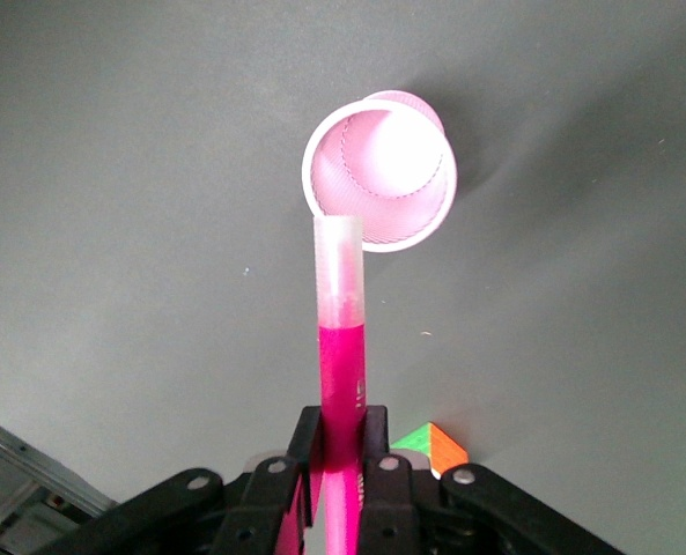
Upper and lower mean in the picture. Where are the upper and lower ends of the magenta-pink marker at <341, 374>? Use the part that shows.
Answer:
<339, 216> and <344, 554>
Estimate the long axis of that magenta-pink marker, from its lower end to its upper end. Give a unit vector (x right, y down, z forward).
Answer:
(-0.01, -0.99, -0.16)
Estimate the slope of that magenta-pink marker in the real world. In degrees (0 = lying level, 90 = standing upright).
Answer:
18°
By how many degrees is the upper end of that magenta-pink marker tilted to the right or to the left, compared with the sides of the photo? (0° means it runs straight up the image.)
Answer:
left by 1°
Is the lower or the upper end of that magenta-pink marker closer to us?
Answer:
upper
